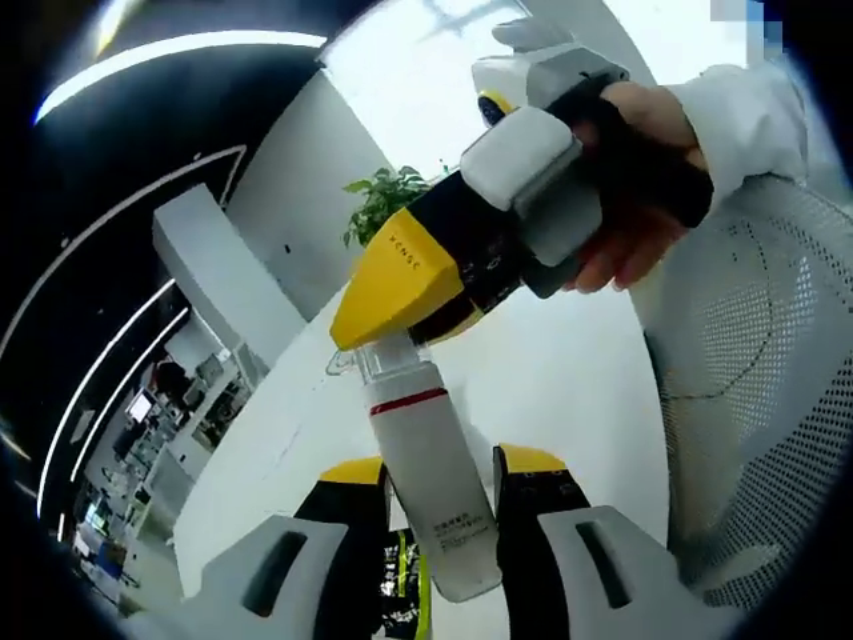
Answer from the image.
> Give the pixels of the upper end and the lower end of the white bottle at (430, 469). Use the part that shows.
(385, 338) and (482, 593)
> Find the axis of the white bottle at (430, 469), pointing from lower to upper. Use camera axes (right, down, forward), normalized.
[-0.33, -0.85, 0.42]
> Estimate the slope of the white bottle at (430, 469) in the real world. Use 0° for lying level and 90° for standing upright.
39 degrees
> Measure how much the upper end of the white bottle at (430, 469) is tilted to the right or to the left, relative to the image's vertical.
to the left by 21 degrees
